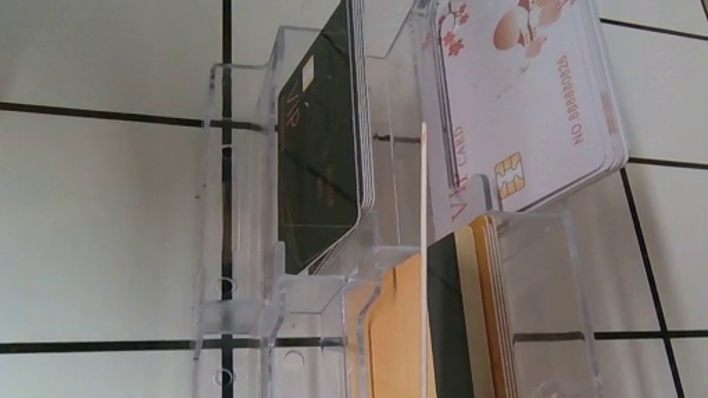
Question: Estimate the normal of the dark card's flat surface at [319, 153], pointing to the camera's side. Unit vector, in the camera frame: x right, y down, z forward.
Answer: x=-0.82, y=-0.29, z=-0.49

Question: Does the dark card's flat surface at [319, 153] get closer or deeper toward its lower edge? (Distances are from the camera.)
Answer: closer

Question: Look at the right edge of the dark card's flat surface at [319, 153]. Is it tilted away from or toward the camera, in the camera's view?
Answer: toward

